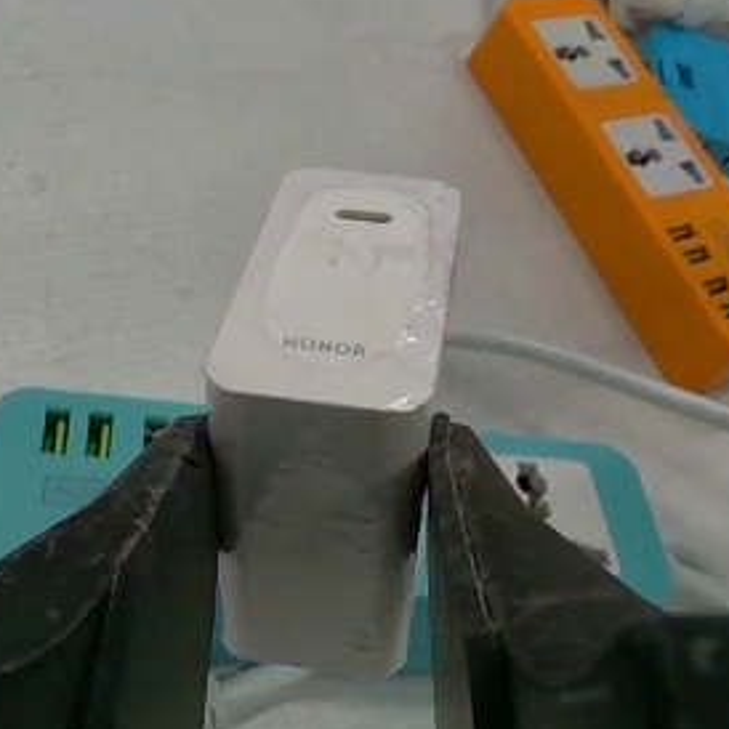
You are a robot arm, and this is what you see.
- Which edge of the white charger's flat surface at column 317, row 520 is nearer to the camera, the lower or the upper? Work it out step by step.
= Normal (right, down, forward): x=-0.13, y=0.66, z=-0.74
Result: the upper edge
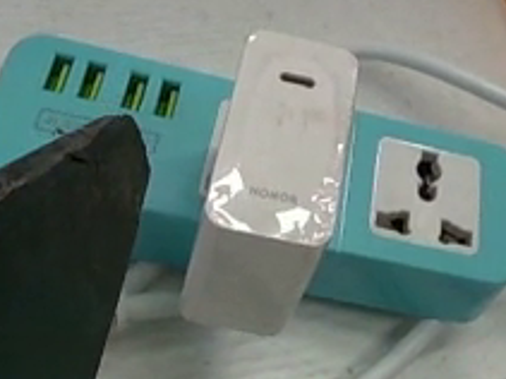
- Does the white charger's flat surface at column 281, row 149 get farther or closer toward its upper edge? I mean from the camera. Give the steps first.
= Normal (right, down, forward): x=0.16, y=-0.46, z=-0.87
Result: farther
